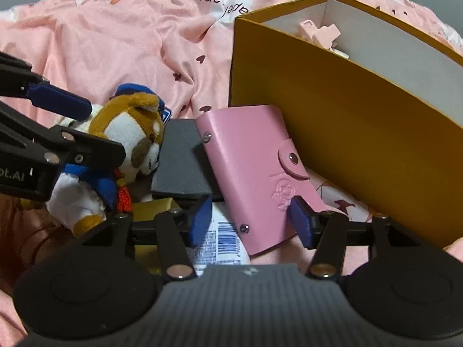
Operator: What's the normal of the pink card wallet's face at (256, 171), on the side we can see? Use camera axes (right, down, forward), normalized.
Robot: (0.38, -0.35, -0.86)
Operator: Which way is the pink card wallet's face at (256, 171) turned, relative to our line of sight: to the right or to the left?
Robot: To the right
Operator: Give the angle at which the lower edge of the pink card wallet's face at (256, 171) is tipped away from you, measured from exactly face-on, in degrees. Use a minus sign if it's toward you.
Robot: -24
